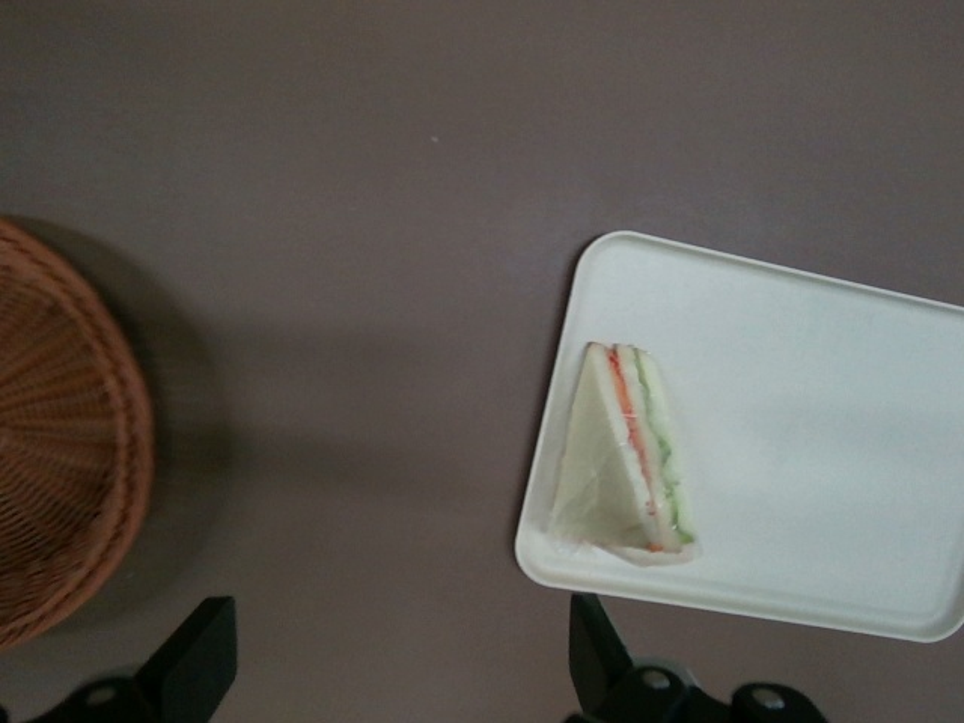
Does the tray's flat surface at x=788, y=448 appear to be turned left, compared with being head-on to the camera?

nope

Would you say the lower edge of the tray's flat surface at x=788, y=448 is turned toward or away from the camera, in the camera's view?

away

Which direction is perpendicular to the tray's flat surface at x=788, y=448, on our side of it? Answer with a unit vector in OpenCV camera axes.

(0.07, 0.11, -0.99)

